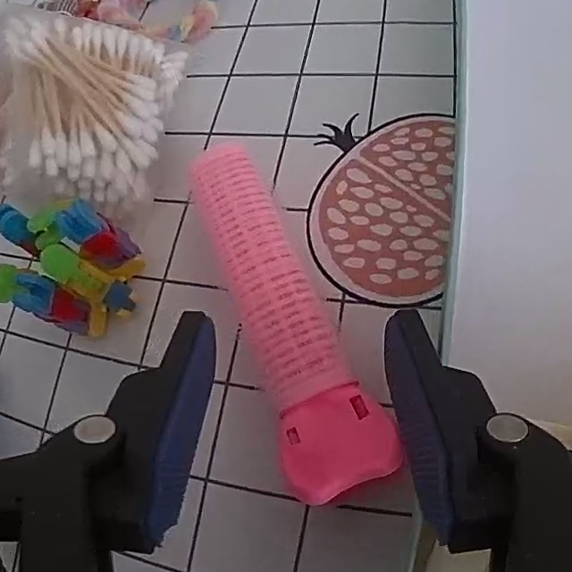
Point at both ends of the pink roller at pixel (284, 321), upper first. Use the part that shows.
(214, 148) and (359, 491)

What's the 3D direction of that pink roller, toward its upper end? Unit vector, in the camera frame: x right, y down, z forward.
[-0.35, -0.81, 0.46]

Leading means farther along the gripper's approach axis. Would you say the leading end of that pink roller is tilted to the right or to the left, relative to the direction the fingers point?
left

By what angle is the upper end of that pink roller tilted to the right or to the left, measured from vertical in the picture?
left by 23°

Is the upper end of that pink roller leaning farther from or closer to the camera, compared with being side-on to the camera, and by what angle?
farther by 27°

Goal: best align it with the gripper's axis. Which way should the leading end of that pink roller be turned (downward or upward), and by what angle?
turn it down by 35°

